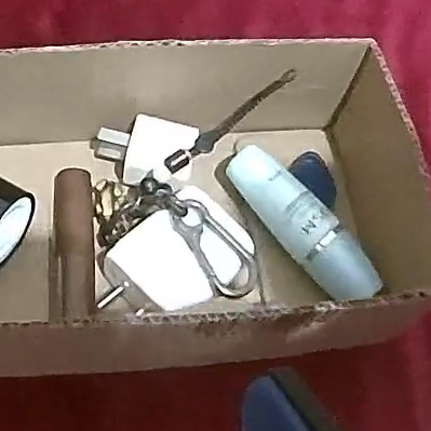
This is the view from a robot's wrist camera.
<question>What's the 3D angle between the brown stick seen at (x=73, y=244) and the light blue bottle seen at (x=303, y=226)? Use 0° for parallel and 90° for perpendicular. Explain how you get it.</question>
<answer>Ends: lower (x=74, y=320); upper (x=72, y=168)
Axis, upper to lower (right, down, forward): [0.12, 0.90, -0.42]
Other ends: upper (x=235, y=153); lower (x=369, y=302)
Other axis, lower to upper: [-0.66, -0.72, 0.22]
Result: 36°.</answer>
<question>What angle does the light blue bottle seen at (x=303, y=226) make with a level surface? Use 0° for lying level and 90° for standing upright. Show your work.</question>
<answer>Ends: upper (x=235, y=153); lower (x=369, y=302)
Axis, lower to upper (right, down, forward): [-0.66, -0.72, 0.22]
Up: [0.19, -0.42, -0.89]
Result: 1°.</answer>
